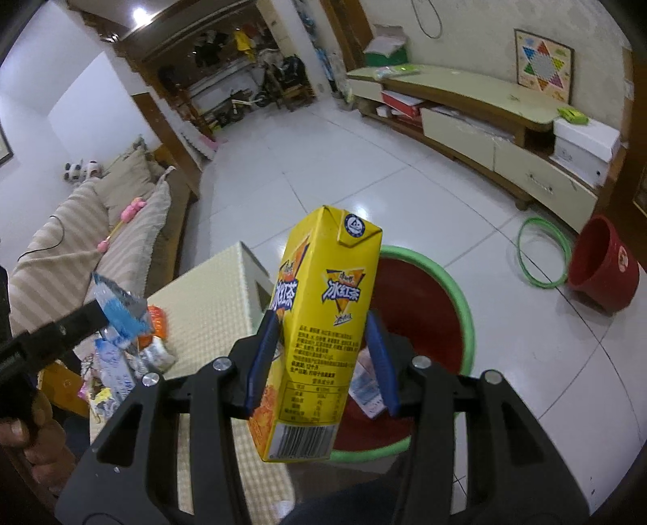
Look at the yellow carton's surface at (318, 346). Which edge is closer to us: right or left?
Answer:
Left
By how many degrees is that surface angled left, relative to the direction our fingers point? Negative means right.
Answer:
-18
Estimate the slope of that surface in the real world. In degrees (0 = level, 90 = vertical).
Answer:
47 degrees
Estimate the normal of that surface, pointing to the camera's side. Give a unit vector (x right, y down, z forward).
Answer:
[0.30, -0.16, -0.94]
